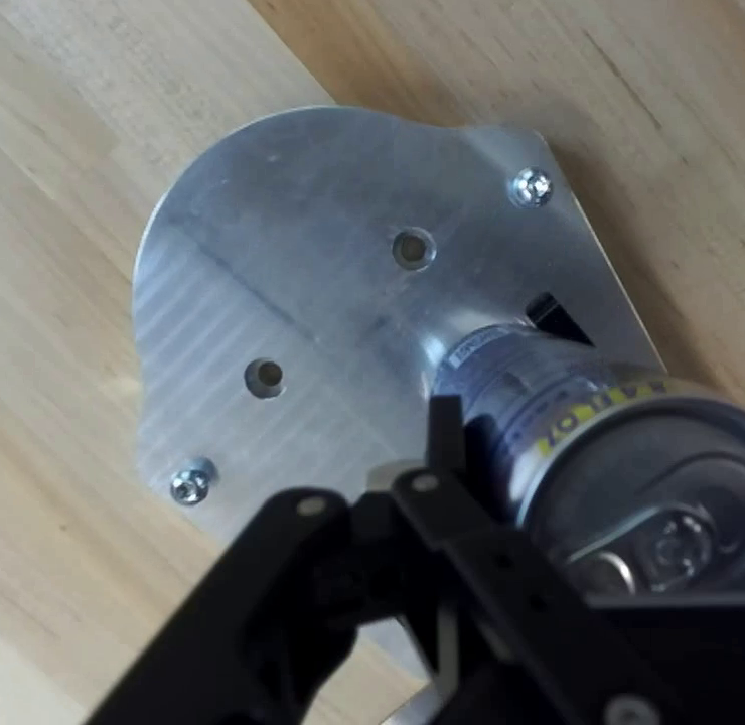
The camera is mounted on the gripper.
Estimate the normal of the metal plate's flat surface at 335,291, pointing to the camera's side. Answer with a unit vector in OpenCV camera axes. x=-0.03, y=0.13, z=-0.99
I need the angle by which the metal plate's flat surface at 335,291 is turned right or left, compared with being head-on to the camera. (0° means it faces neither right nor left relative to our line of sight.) left by 4°
